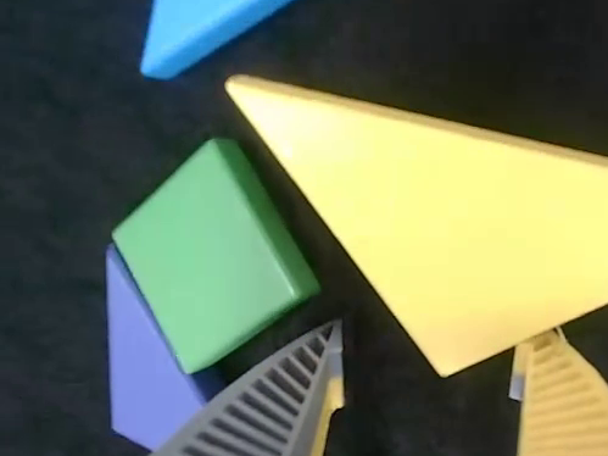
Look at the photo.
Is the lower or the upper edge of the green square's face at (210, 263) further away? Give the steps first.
Normal (right, down, forward): x=-0.35, y=0.27, z=-0.90
Result: the lower edge
